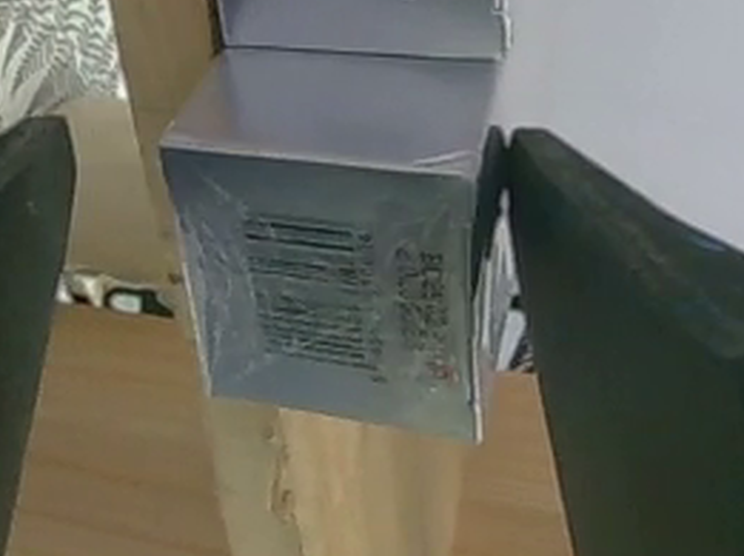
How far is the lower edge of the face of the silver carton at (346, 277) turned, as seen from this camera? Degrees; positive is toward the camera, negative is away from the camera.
-45
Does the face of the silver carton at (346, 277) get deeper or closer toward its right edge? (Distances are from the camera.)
closer
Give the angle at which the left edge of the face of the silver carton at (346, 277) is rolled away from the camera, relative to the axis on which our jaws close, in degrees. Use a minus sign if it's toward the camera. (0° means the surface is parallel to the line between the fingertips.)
16
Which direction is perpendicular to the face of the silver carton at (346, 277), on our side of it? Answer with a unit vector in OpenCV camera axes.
(-0.23, 0.69, -0.69)
